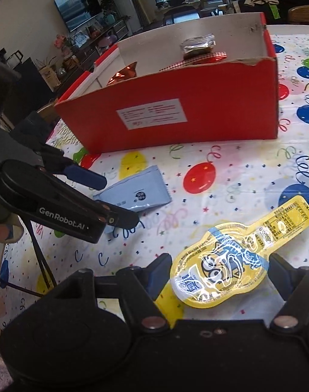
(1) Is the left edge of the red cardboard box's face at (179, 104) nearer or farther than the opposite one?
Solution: Farther.
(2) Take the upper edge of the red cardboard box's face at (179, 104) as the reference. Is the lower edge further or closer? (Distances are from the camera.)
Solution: Further.
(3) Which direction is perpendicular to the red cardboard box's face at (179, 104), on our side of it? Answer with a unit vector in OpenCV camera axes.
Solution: (-0.22, 0.89, -0.40)
